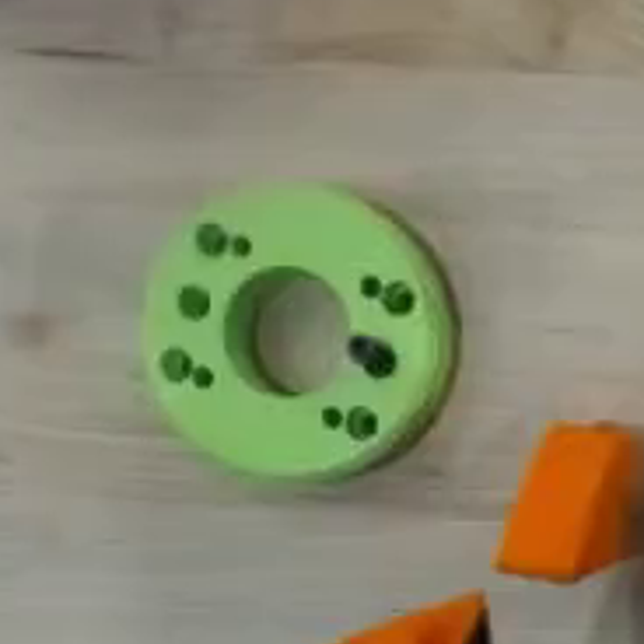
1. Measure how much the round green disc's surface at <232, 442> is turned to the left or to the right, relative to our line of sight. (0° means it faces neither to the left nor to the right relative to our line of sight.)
to the left by 23°
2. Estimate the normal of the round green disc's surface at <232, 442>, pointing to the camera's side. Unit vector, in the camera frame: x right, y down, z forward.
(-0.34, -0.11, -0.93)
